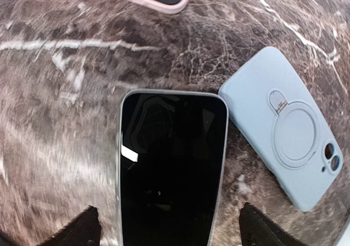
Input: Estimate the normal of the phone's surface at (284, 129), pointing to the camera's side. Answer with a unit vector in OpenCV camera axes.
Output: [0.05, 0.00, -1.00]
